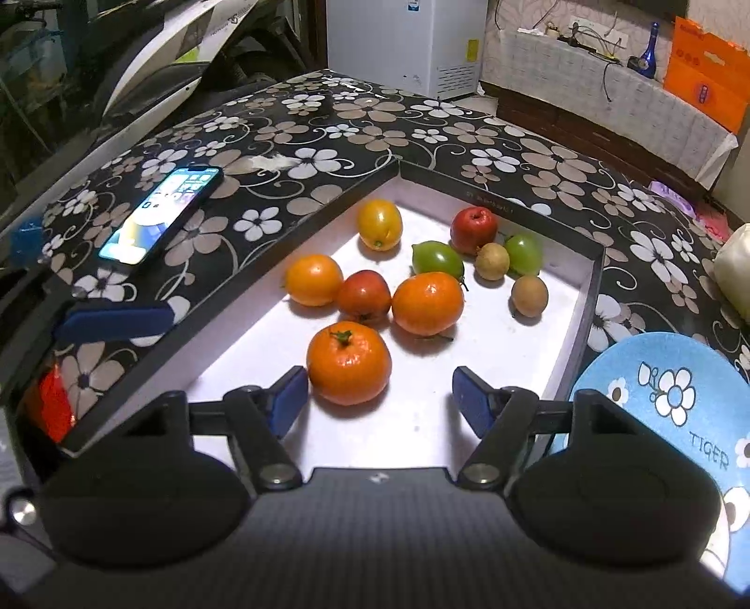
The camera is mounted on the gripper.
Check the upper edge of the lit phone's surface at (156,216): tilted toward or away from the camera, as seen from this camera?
away
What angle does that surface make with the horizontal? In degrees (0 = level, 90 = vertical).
1°
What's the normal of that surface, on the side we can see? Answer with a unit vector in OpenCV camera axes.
x=0.01, y=-0.61, z=-0.79
